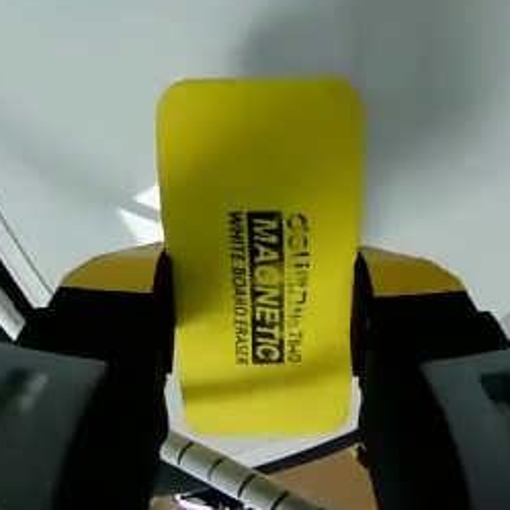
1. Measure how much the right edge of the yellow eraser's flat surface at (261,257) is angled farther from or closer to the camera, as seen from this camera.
0 degrees.
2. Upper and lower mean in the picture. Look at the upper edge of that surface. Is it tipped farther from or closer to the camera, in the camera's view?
Closer to the camera.
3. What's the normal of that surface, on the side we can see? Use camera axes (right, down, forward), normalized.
x=-0.02, y=0.35, z=-0.94
